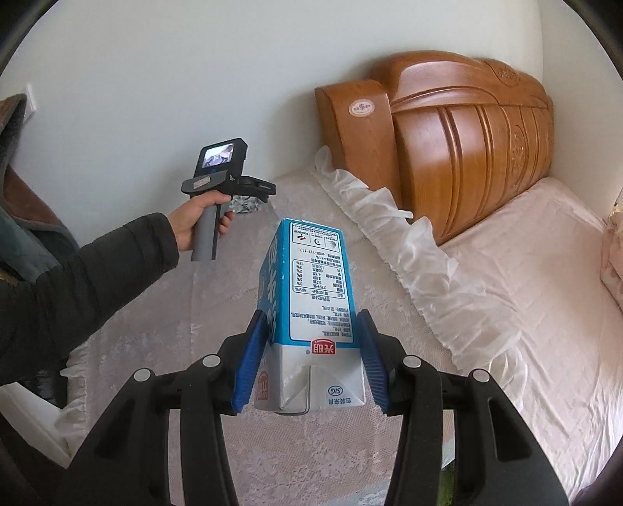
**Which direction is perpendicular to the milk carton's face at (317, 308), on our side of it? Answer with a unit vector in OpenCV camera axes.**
[0.38, -0.55, -0.74]

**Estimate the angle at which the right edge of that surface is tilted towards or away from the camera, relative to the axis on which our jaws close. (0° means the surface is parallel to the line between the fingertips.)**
22° away.

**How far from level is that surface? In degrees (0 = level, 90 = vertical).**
33°.

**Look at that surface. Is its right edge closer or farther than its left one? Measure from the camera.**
Farther.

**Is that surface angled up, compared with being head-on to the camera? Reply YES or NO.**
YES

